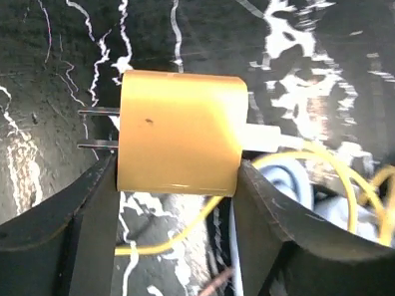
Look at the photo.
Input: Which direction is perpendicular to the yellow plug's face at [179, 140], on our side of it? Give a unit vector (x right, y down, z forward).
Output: (0.11, 0.33, -0.94)
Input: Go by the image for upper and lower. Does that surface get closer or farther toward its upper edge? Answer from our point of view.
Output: closer
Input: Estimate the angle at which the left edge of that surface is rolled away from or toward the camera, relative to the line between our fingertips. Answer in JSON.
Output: {"direction": "toward", "degrees": 5}
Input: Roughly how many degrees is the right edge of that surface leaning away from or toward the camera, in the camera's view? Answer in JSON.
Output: {"direction": "away", "degrees": 4}
